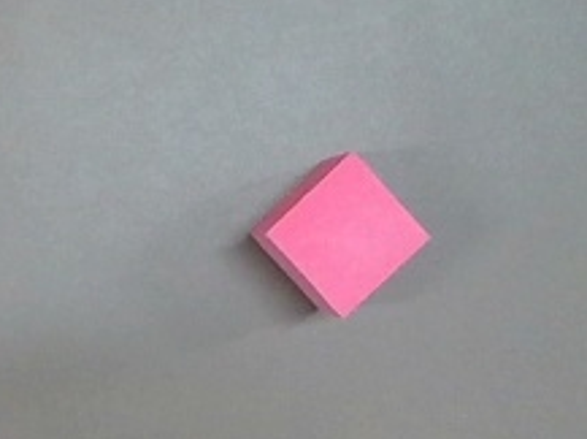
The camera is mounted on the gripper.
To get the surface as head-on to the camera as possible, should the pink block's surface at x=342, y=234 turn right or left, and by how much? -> Turn it left by 10°
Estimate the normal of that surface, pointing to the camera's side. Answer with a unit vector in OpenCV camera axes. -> [0.14, -0.05, -0.99]
